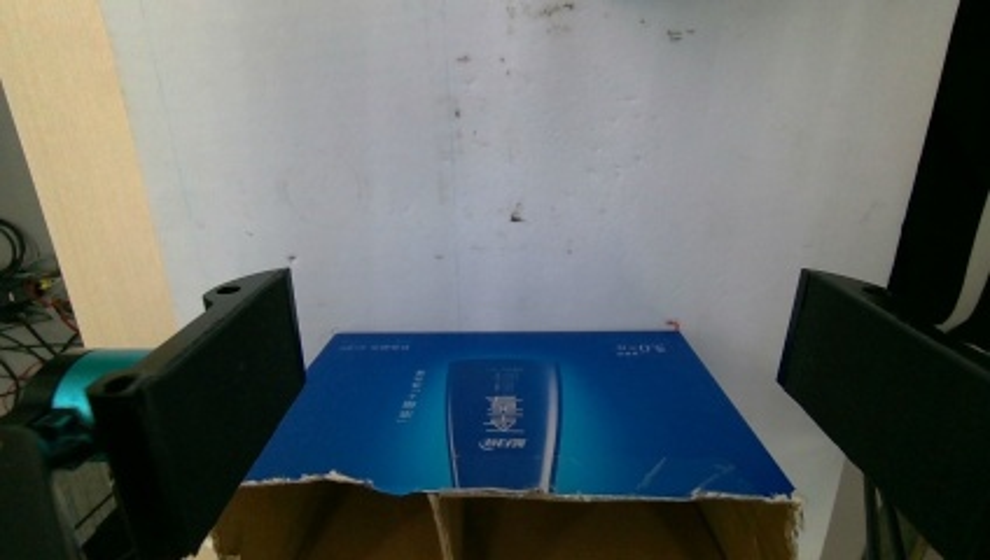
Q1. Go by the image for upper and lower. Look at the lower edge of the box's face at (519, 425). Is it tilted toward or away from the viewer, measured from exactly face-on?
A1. Toward

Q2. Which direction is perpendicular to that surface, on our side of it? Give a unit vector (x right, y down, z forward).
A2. x=-0.01, y=-0.95, z=-0.31

